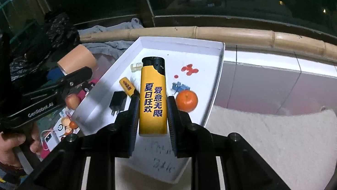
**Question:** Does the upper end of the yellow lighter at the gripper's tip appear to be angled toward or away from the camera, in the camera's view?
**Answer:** Away from the camera.

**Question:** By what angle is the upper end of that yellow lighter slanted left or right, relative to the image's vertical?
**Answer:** 0°.

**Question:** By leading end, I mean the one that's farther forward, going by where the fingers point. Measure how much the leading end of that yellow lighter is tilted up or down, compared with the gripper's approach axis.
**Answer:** 40° up.

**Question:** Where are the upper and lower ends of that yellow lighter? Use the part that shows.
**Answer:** <152, 56> and <153, 136>

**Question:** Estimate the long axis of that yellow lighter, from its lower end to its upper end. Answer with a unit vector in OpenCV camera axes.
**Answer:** [-0.06, -0.93, 0.37]

